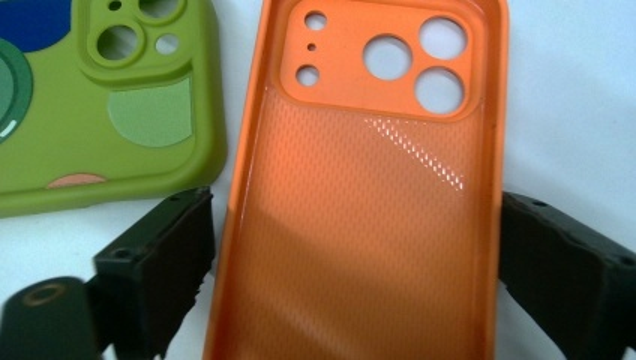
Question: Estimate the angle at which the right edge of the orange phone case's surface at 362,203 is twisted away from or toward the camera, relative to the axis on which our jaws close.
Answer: 2° toward the camera.

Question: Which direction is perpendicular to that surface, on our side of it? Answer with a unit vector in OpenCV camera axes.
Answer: x=-0.03, y=-0.16, z=-0.99

